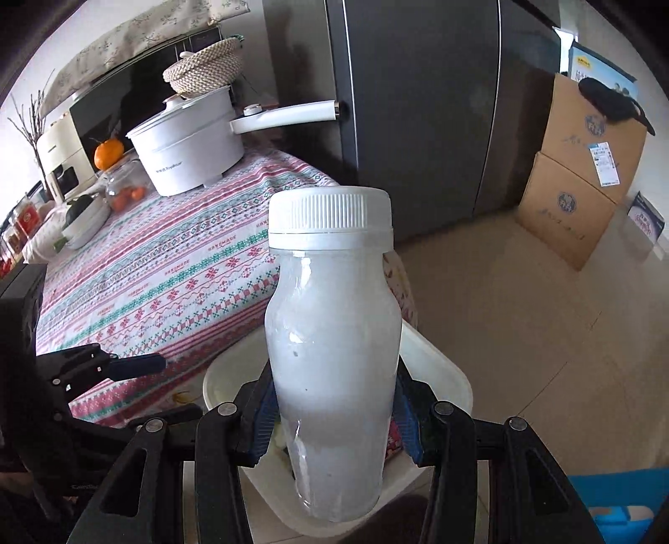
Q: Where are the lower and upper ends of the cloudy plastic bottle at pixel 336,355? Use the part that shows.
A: 341,521 and 331,186
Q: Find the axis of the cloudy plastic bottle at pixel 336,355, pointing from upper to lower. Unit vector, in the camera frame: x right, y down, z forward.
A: [0.03, 1.00, 0.09]
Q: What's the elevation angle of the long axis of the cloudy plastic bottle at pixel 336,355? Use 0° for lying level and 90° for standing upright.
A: 46°.
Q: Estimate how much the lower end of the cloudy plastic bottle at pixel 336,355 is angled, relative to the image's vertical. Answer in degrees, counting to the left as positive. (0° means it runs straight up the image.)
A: -2
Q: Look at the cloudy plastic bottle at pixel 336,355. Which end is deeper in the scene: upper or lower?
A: Lower.
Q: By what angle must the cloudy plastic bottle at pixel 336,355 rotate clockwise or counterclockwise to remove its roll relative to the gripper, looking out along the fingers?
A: Turn it 2° CW.
